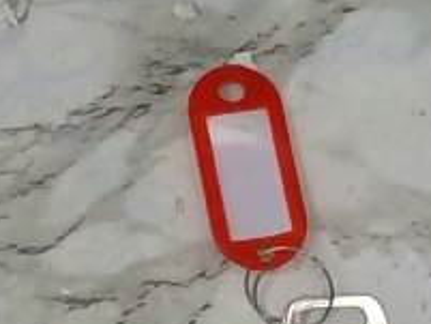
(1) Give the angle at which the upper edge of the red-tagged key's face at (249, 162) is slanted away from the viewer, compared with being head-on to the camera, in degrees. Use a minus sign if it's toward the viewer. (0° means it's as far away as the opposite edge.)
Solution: 13
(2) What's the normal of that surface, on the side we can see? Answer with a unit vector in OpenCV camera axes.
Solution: [-0.15, -0.23, -0.96]
